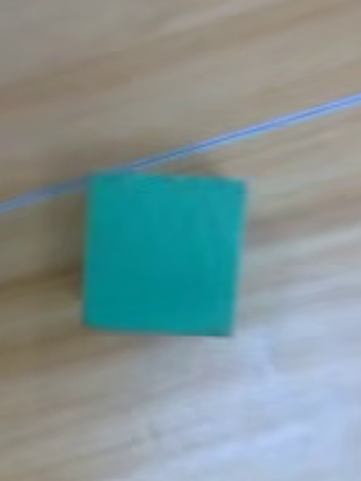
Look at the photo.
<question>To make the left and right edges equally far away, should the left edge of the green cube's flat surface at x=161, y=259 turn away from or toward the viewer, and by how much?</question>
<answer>turn it 3° away from the viewer</answer>
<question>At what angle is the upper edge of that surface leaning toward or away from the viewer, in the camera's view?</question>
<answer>4° toward the viewer</answer>
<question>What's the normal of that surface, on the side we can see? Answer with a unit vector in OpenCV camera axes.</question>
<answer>[0.07, 0.05, -1.00]</answer>
